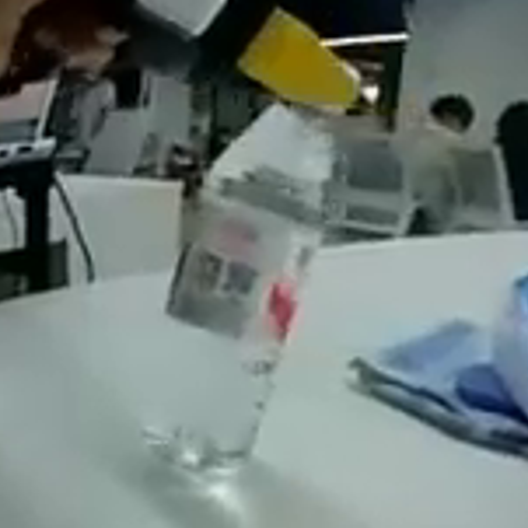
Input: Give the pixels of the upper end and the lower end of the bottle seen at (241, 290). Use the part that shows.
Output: (296, 109) and (204, 475)
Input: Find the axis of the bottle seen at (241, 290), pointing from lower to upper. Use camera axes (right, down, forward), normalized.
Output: [0.24, -0.95, -0.18]
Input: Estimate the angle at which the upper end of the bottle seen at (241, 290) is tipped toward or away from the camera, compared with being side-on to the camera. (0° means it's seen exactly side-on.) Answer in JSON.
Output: {"direction": "toward", "degrees": 13}
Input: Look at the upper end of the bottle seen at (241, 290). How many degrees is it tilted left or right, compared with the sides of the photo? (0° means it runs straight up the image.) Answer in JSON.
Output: {"direction": "right", "degrees": 14}
